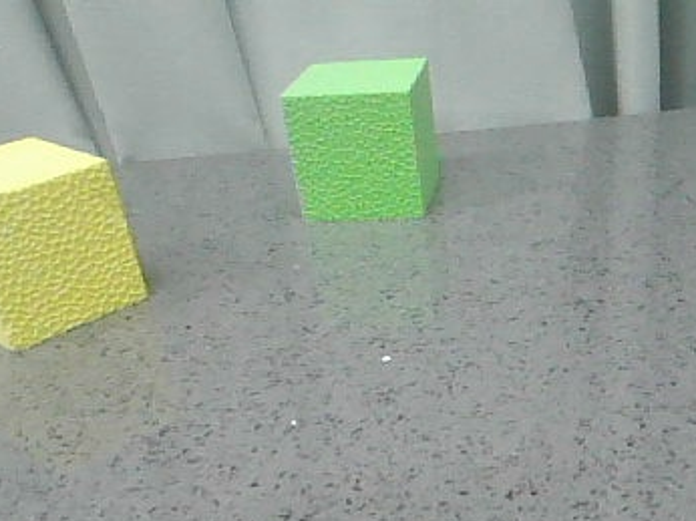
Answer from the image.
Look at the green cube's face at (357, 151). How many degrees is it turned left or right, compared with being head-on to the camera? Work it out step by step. Normal (right, down, forward): [-0.19, 0.41, -0.89]
Result: 11 degrees left
